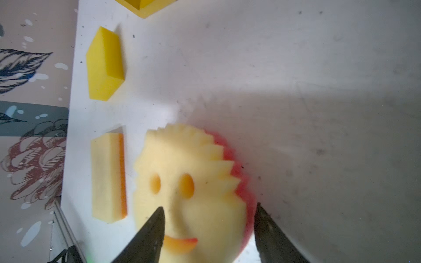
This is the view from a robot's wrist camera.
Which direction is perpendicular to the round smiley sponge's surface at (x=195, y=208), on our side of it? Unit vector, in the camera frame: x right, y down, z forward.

(-0.48, -0.13, -0.87)

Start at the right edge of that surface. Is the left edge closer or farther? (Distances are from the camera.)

Farther

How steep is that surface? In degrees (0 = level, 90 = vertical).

9 degrees

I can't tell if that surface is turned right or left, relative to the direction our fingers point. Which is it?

Left

